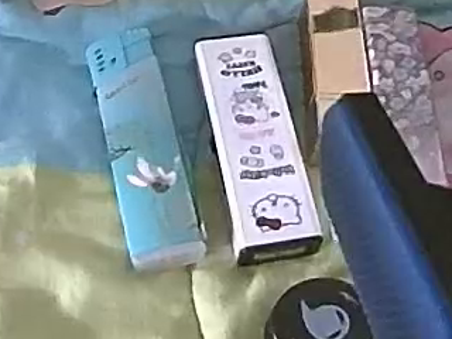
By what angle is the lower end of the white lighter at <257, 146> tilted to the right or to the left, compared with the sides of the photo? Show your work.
Ends: lower <283, 259>; upper <229, 32>
Result: 14 deg right
